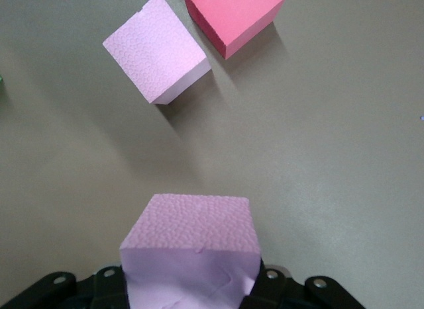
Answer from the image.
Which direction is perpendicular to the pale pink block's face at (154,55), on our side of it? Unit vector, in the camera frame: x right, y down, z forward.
x=-0.05, y=0.18, z=-0.98
